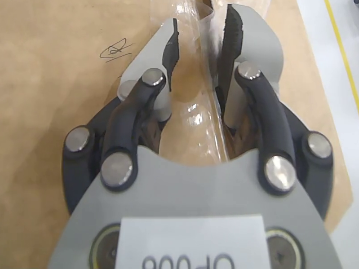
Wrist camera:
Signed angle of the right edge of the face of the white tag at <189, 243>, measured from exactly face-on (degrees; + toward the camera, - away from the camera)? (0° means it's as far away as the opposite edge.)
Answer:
3
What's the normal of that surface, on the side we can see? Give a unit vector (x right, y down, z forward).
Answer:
x=-0.08, y=-0.47, z=-0.88
